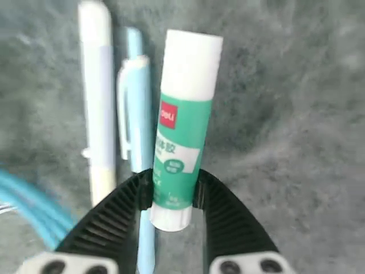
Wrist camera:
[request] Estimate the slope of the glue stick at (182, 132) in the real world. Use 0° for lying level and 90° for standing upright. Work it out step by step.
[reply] Ends: lower (169, 231); upper (196, 33)
Axis, upper to lower (right, down, forward): (-0.12, 0.89, 0.44)
Up: (-0.06, 0.37, -0.93)
Result: 4°
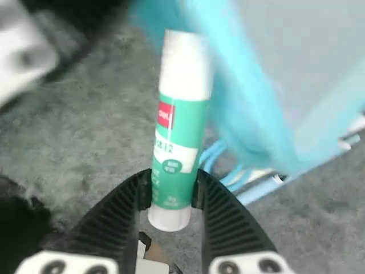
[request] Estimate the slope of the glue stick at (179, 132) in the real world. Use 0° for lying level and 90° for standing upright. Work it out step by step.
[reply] Ends: upper (190, 31); lower (167, 231)
Axis, lower to upper (right, down, forward): (0.12, -0.96, -0.25)
Up: (-0.01, 0.33, -0.94)
Result: 5°
